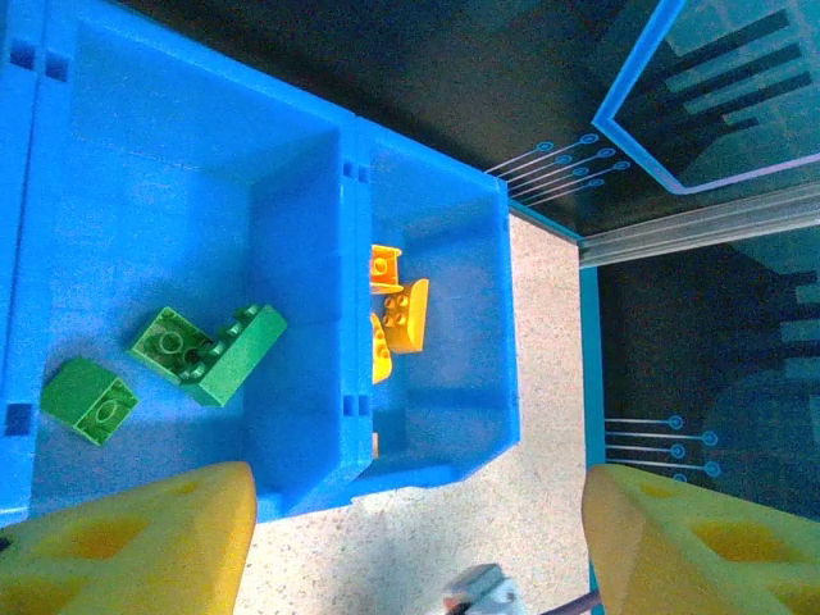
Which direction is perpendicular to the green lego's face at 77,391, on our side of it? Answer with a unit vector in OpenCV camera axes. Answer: [0.03, -0.55, -0.84]
